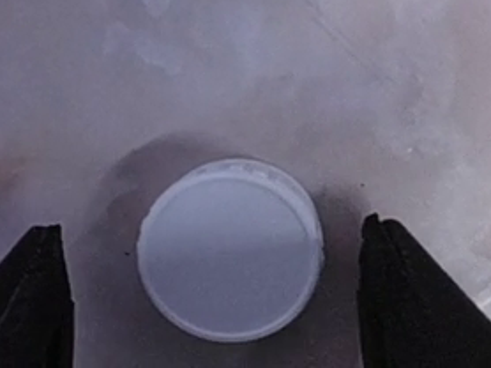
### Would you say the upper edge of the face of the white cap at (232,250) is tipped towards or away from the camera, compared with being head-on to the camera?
Towards.

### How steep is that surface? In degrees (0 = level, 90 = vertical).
5°.

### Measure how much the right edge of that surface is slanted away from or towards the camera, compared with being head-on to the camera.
10° towards.

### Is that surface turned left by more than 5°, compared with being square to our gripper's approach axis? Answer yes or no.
Yes.

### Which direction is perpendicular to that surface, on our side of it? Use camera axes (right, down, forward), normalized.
[-0.15, 0.10, -0.98]

